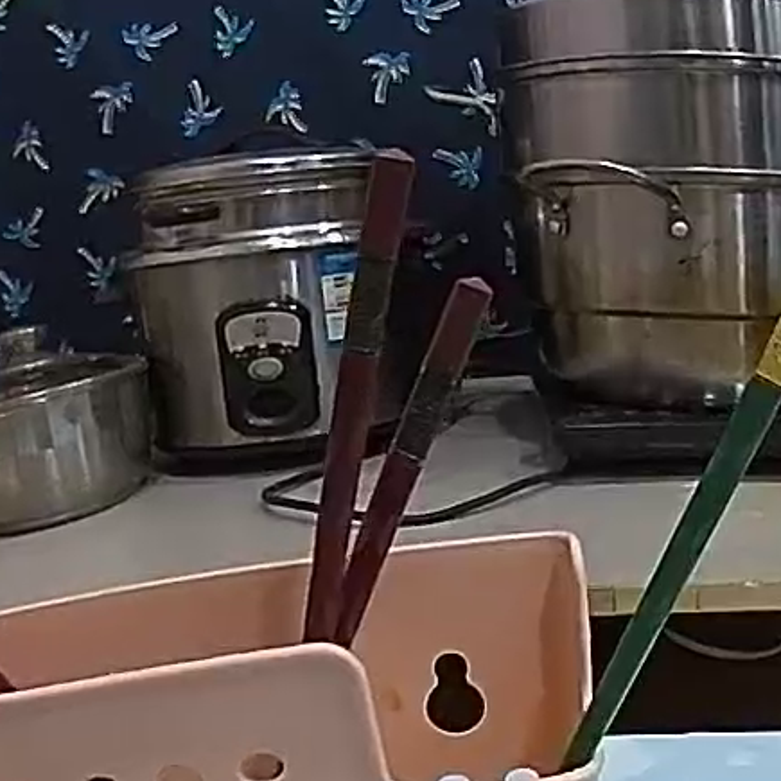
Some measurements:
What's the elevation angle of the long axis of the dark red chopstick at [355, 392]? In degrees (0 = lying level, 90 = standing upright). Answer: 71°.
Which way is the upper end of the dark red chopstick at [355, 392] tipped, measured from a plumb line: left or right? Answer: Right.
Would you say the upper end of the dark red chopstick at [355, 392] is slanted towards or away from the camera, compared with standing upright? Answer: Towards.
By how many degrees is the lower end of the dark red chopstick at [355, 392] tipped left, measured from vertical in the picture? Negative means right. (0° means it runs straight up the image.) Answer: 9
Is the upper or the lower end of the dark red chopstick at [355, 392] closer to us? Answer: Upper.
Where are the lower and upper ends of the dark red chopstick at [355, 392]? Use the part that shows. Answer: [316, 639] and [398, 149]
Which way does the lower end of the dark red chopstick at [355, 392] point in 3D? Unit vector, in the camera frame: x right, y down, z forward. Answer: [-0.16, 0.93, 0.32]
